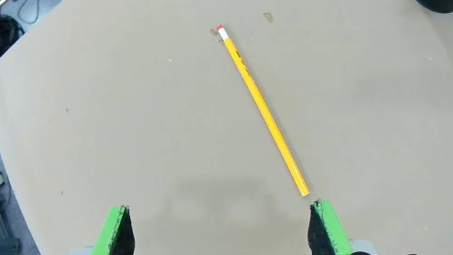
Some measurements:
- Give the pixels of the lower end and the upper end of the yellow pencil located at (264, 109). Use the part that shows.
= (306, 195) and (219, 25)
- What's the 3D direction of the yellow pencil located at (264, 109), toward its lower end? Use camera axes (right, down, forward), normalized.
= [0.43, 0.89, -0.17]
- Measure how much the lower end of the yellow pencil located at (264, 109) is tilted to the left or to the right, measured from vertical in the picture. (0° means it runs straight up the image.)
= 27 degrees right
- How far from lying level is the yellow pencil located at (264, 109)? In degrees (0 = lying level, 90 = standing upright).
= 1 degree
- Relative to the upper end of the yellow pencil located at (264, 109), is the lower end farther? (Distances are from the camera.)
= no
